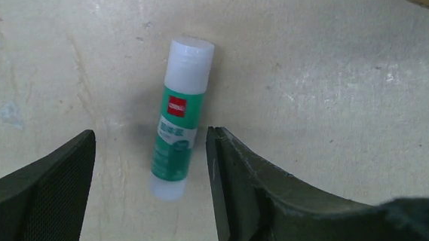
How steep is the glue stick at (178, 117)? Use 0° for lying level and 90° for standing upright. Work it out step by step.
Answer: Ends: upper (194, 38); lower (163, 199)
Axis, lower to upper (right, down, forward): (0.21, -0.88, -0.43)
Up: (-0.05, 0.42, -0.91)
Result: 0 deg
